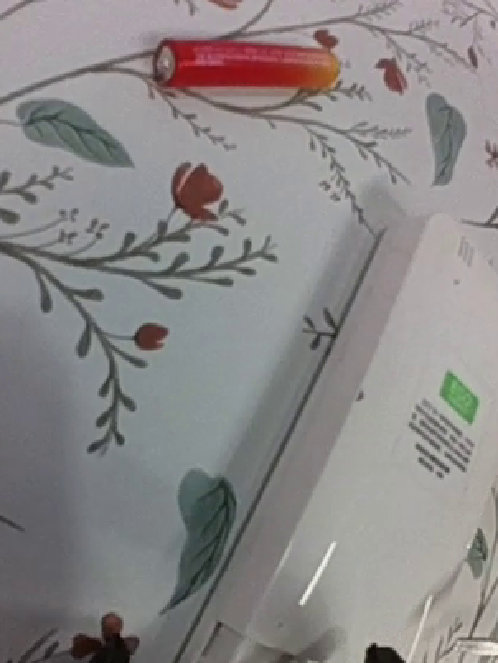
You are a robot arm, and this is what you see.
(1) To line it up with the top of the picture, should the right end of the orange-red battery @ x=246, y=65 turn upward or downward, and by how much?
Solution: turn it 3° up
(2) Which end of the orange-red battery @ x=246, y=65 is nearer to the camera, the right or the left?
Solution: left
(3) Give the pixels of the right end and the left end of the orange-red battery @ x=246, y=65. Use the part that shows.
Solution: x=338, y=72 and x=154, y=63
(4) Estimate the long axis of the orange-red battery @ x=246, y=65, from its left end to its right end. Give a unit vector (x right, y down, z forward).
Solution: (0.79, -0.24, 0.56)
